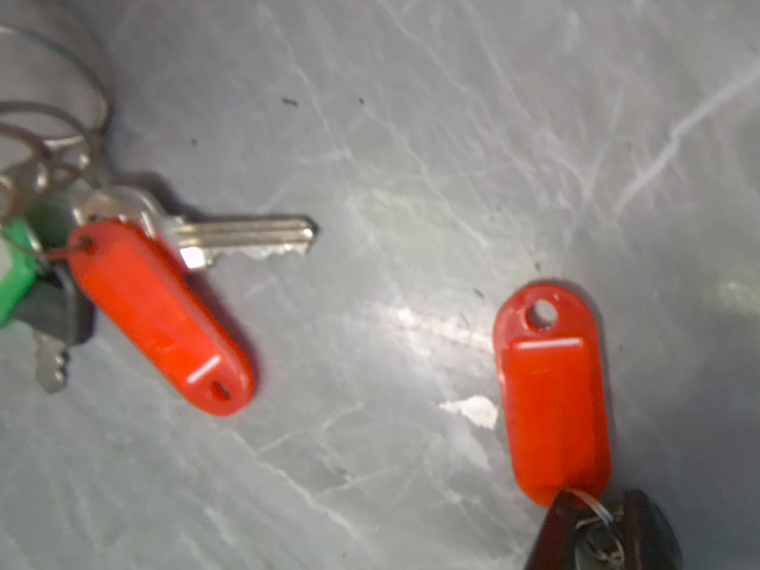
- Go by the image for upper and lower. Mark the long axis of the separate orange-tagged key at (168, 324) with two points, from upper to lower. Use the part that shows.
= (85, 225) and (240, 409)
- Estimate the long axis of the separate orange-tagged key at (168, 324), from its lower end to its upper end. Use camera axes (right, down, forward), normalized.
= x=-0.56, y=-0.83, z=0.02
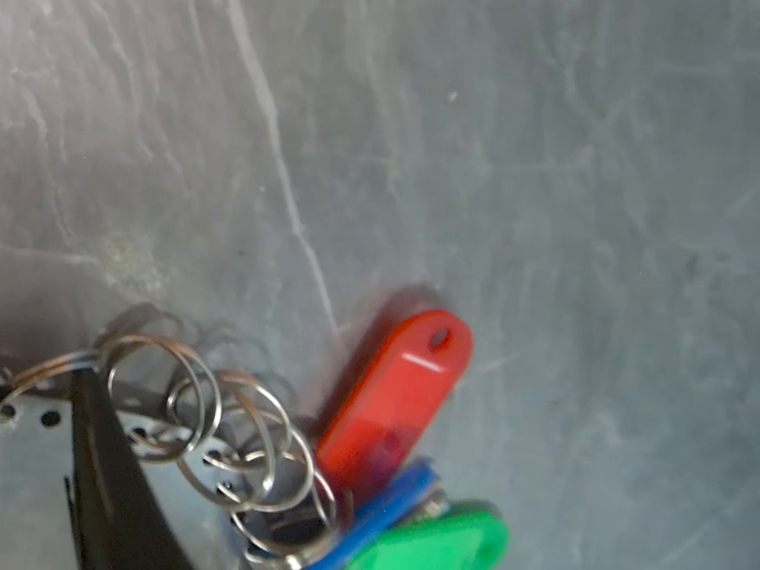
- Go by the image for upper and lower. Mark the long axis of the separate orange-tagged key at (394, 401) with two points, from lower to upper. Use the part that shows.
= (335, 487) and (453, 315)
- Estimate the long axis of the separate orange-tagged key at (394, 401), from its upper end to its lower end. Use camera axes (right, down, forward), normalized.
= x=-0.54, y=0.84, z=0.05
